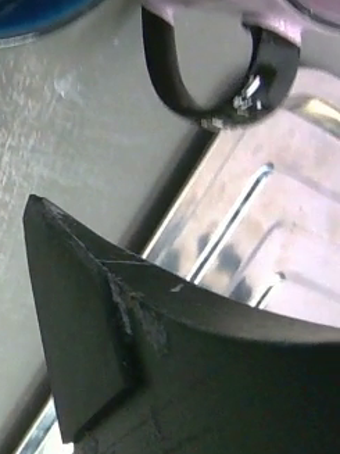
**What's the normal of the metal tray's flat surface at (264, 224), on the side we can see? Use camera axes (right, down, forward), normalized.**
(0.55, 0.41, -0.73)

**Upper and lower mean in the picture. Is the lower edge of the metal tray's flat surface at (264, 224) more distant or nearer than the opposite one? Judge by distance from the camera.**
More distant

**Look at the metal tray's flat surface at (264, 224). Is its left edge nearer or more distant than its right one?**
Nearer

